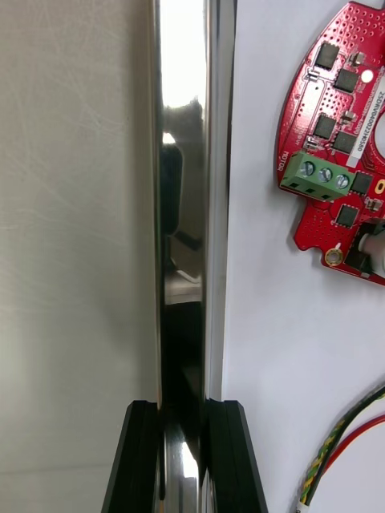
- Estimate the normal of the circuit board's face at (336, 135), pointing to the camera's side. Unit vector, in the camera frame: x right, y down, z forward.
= [0.11, 0.26, -0.96]
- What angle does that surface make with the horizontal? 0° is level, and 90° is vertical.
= 2 degrees
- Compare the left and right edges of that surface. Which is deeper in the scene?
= right
